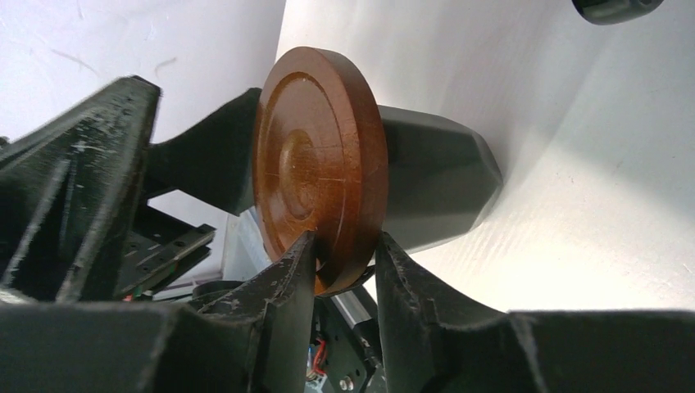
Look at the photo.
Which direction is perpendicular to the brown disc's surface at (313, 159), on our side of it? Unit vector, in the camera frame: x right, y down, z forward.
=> (-0.83, 0.08, -0.56)
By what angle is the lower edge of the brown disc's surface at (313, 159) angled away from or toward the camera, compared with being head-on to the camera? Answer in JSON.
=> {"direction": "away", "degrees": 3}
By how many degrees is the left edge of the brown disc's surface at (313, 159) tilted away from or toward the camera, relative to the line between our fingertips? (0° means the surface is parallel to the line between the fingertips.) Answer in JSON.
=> {"direction": "away", "degrees": 56}
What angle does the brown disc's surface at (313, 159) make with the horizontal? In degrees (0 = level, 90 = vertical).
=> 2 degrees
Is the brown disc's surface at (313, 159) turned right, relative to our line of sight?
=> no
